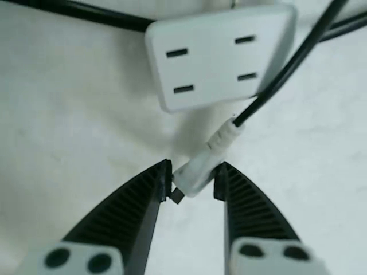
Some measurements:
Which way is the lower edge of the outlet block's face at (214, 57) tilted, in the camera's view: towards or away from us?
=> away
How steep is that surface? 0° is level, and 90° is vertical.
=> 2°
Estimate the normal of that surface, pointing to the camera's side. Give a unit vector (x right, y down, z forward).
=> (-0.01, 0.50, -0.86)
